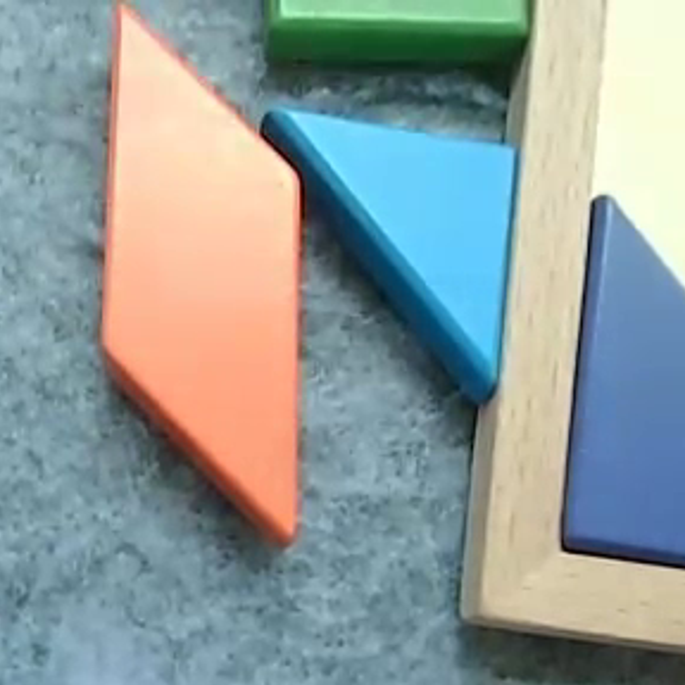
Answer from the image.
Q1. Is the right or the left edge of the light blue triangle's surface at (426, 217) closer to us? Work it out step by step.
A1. Normal (right, down, forward): (0.19, -0.35, -0.92)
Result: Left.

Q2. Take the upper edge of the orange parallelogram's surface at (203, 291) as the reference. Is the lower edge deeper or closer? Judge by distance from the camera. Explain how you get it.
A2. Normal (right, down, forward): (0.16, -0.35, -0.92)
Result: Closer.

